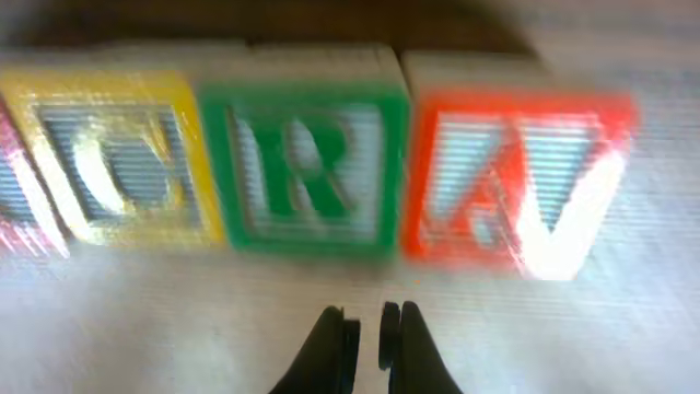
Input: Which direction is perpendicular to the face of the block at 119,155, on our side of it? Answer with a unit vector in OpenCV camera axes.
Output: [-0.08, 0.49, -0.87]
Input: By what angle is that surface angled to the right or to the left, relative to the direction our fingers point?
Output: 5° left
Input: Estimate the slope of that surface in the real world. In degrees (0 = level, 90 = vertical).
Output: 2°
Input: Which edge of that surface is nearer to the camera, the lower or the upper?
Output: upper
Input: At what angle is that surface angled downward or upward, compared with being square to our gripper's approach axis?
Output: 5° down
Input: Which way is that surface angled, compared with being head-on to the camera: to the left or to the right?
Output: left
